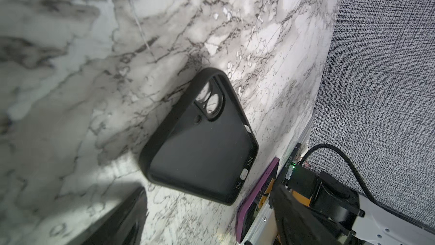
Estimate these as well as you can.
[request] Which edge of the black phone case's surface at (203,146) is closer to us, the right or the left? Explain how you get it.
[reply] Normal (right, down, forward): [0.77, 0.33, -0.55]
Result: the left edge
